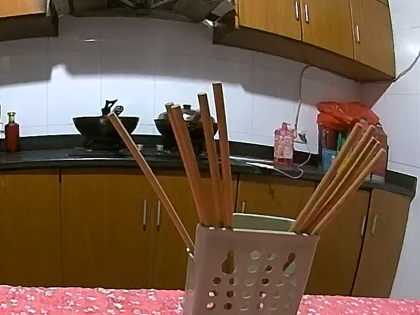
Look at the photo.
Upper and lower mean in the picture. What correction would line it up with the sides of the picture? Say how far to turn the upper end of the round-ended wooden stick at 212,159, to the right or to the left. turn it 9 deg right
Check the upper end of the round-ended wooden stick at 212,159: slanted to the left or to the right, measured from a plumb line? left
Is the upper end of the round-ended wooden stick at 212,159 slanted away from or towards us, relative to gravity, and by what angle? 21 deg towards
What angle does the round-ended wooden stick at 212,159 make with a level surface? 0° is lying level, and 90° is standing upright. 66 deg
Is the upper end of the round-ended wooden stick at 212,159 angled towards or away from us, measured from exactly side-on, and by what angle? 24 deg towards
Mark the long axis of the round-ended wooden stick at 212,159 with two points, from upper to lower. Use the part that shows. 201,92 and 221,226
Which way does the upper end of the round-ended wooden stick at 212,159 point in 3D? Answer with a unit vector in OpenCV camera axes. (-0.12, -0.92, -0.38)
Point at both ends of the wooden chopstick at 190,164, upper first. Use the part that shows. 170,103 and 207,226
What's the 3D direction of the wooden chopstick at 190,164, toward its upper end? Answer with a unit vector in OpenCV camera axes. (-0.19, -0.83, -0.53)
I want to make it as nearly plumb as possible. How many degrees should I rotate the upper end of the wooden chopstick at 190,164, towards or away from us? turn it 30 deg away from us
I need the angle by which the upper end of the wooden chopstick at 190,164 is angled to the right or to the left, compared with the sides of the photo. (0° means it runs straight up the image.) 17 deg left
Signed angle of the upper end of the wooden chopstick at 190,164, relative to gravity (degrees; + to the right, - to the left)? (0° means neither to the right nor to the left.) -19
